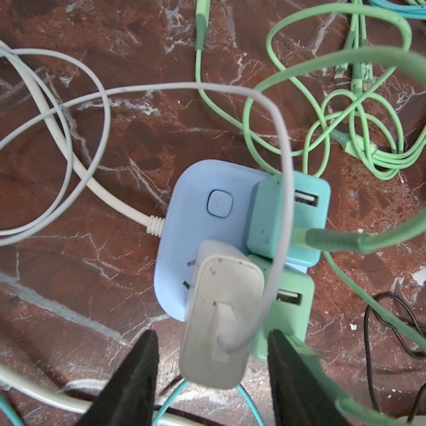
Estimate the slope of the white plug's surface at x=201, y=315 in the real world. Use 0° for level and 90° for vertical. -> 4 deg
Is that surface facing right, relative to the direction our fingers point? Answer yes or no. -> Yes
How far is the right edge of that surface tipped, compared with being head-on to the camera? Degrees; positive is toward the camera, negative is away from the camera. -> -6
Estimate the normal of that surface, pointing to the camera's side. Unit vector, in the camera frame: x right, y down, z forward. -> (0.14, -0.06, -0.99)
